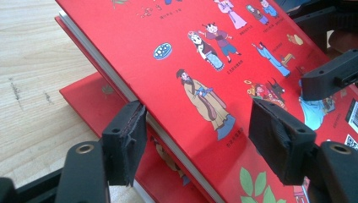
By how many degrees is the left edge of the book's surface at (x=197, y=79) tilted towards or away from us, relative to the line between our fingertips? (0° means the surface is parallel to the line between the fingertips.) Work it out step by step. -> Normal (right, down, forward): (0.33, -0.36, -0.87)
Line between the fingertips: (1.00, 0.00, 0.00)
Result: Towards by 19 degrees.
